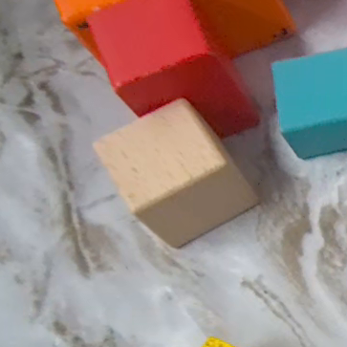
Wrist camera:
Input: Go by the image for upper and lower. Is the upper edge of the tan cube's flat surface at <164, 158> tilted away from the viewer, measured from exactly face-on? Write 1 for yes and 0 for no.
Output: 1
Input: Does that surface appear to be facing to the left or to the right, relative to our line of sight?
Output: Left.
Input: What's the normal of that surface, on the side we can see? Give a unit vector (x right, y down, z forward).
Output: (-0.50, -0.54, -0.68)
